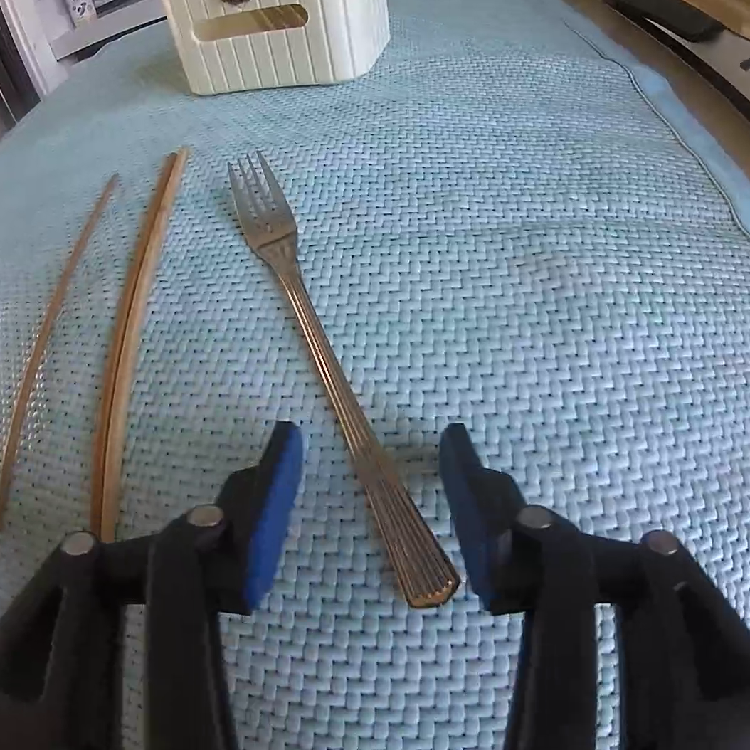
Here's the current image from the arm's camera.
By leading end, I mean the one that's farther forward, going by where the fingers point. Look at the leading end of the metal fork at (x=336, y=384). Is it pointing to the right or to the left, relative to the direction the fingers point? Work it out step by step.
Ends: upper (x=242, y=157); lower (x=441, y=604)
Axis, lower to upper (right, down, forward): [-0.40, -0.78, 0.48]
Fingers: [-0.02, -0.38, 0.92]
Result: left
